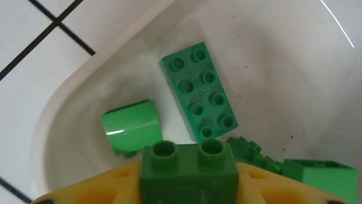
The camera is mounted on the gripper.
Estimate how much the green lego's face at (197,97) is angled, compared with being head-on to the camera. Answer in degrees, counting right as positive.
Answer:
15
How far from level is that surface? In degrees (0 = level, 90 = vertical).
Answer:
2°
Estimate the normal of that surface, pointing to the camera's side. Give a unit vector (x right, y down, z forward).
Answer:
(0.19, 0.07, -0.98)
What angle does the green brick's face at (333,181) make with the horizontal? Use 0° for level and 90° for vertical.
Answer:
1°
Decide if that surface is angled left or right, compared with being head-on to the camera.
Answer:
right
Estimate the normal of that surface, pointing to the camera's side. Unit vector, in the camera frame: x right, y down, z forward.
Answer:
(0.20, 0.02, -0.98)
